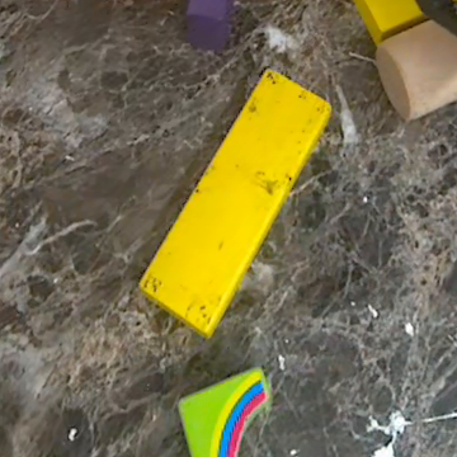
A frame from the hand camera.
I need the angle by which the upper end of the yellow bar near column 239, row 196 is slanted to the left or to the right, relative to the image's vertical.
Right by 30 degrees
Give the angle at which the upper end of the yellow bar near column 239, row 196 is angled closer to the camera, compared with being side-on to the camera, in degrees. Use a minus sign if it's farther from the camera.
-12
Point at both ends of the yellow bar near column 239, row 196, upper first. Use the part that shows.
column 303, row 85 and column 171, row 314
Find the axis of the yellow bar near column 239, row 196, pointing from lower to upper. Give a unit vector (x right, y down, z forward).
x=0.53, y=-0.83, z=0.17
